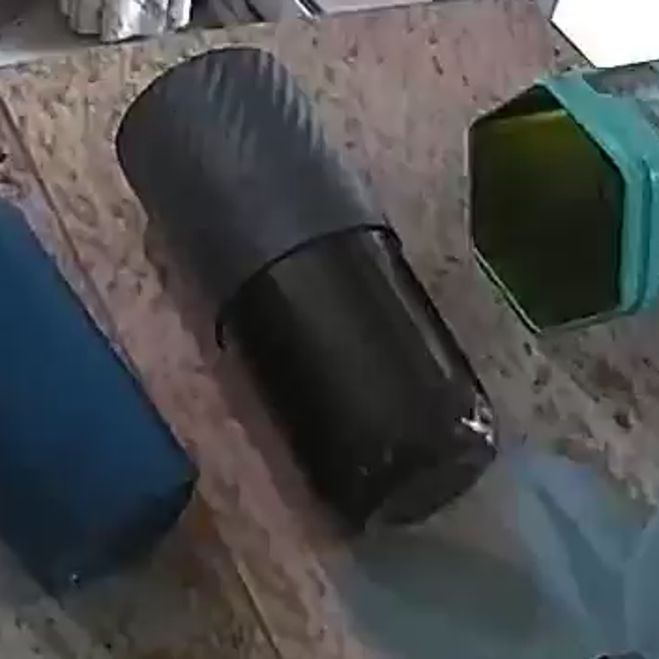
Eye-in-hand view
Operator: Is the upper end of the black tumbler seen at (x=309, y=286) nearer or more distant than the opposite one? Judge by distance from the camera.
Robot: more distant
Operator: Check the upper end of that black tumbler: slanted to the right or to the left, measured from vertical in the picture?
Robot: to the left
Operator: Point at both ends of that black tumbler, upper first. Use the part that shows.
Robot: (x=183, y=60) and (x=429, y=514)
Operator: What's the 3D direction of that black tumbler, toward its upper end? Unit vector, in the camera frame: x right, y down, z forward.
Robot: x=-0.44, y=-0.82, z=0.35
